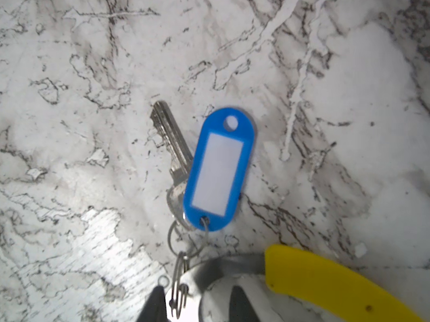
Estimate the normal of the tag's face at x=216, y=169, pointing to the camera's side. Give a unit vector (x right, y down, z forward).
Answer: (-0.08, 0.03, -1.00)
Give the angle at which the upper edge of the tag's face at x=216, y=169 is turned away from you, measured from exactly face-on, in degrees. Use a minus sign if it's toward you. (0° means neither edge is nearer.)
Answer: -3
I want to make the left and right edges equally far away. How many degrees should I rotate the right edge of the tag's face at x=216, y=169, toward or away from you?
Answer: Turn it away from me by 4°
